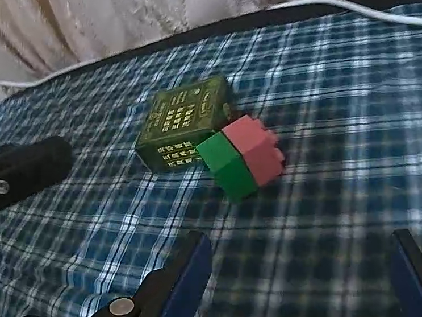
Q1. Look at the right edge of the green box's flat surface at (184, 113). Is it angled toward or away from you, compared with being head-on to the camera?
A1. Toward

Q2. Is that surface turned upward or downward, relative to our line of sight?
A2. Up

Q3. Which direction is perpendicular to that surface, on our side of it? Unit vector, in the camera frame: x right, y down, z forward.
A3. (-0.41, -0.64, -0.65)

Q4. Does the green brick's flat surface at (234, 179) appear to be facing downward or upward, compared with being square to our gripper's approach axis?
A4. Down

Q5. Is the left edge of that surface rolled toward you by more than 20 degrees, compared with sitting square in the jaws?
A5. Yes

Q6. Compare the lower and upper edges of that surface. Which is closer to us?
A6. Upper

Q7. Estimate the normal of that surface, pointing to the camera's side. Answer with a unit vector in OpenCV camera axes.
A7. (0.31, 0.50, -0.81)

